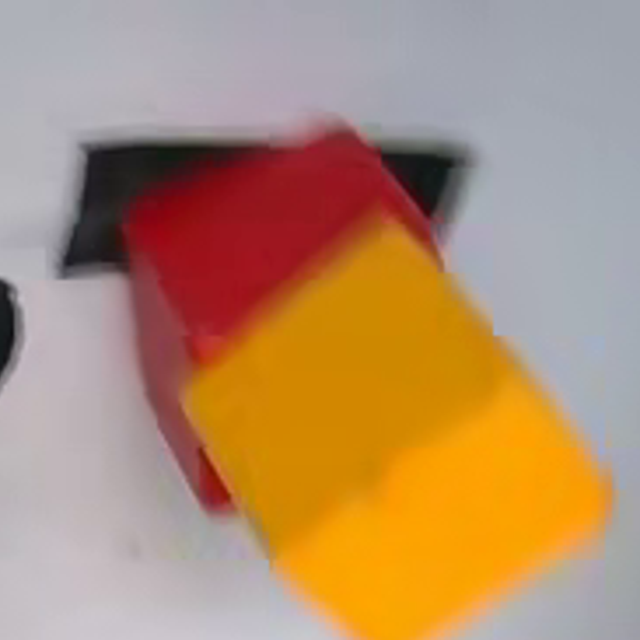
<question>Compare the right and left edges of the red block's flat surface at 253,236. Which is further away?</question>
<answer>left</answer>
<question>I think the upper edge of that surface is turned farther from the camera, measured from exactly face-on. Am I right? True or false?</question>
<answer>true</answer>
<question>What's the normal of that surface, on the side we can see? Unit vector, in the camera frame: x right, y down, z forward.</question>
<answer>x=-0.11, y=-0.77, z=-0.63</answer>
